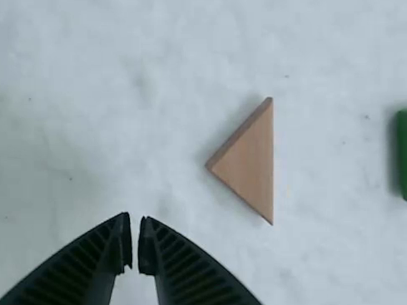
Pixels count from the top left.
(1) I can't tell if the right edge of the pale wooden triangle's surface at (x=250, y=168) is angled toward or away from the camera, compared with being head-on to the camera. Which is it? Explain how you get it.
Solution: Normal (right, down, forward): x=0.13, y=0.15, z=-0.98
Result: away
